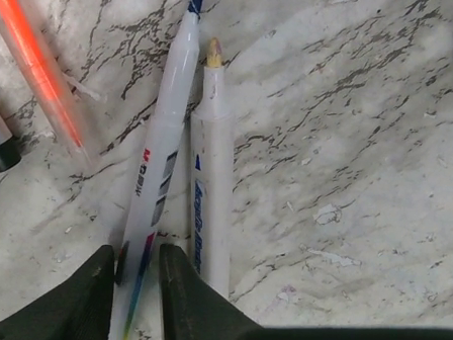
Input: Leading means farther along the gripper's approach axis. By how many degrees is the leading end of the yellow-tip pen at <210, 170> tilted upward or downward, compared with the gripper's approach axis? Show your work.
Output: Ends: upper <213, 38>; lower <207, 296>
Axis, lower to upper (right, down, forward): [0.03, -0.93, -0.36]
Fingers: [-0.11, -0.72, 0.68]
Result: Upward by 65 degrees
